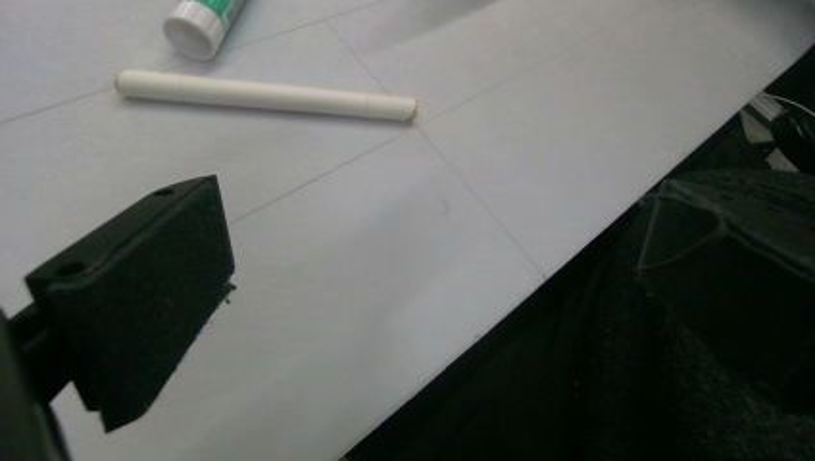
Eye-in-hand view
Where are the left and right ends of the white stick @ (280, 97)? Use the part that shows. (116, 81) and (416, 111)
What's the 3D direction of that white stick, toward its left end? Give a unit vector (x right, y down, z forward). [-0.97, -0.03, -0.25]
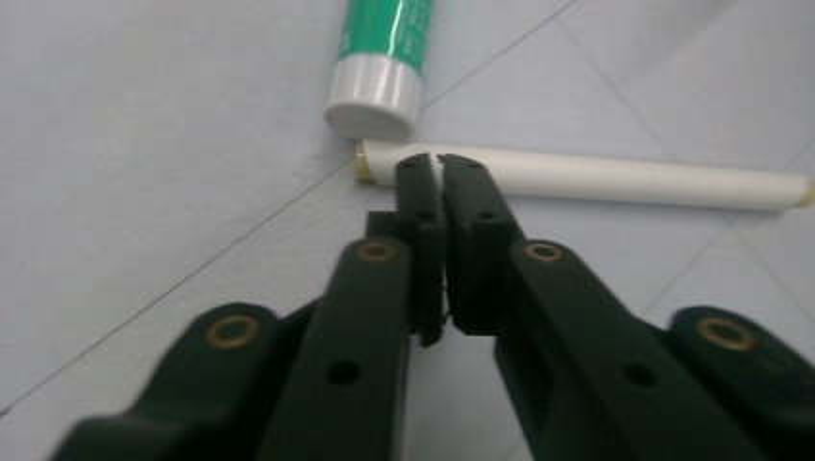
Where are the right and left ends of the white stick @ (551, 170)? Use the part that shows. (812, 206) and (358, 144)
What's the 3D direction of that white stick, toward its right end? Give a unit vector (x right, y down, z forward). [0.99, 0.11, 0.12]
